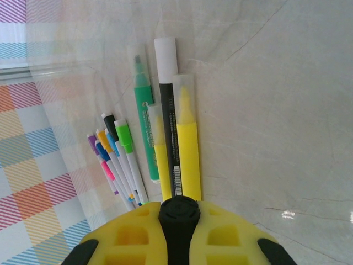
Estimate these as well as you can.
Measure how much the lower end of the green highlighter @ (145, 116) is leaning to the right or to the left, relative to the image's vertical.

Right by 7 degrees.

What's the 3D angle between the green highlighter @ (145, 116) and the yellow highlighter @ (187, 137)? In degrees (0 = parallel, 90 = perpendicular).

4 degrees.

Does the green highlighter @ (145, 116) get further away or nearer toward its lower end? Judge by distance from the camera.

Further away.

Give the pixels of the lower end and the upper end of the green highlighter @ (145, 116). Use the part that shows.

(153, 183) and (136, 44)

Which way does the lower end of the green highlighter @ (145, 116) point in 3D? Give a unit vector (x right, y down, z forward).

x=0.09, y=0.96, z=0.25

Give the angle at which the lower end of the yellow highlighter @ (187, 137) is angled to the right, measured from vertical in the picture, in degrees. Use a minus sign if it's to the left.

5

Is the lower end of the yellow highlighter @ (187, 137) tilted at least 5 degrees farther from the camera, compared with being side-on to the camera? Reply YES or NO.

YES

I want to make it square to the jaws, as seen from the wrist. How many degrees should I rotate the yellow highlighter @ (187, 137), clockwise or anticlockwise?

Turn it clockwise by 5 degrees.

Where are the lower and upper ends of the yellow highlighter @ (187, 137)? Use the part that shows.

(192, 200) and (182, 74)

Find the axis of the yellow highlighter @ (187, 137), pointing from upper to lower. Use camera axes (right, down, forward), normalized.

x=0.09, y=0.95, z=0.31

